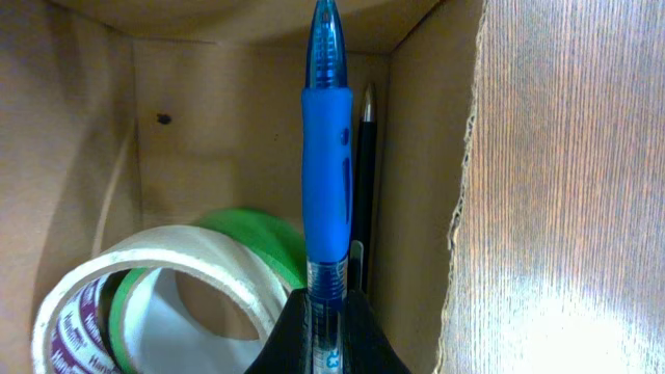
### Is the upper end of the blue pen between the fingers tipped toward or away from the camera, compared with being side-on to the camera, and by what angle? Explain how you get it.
Ends: upper (330, 0); lower (325, 372)
Axis, lower to upper (right, down, forward): (0.02, -0.98, -0.19)
Result: 14 degrees toward

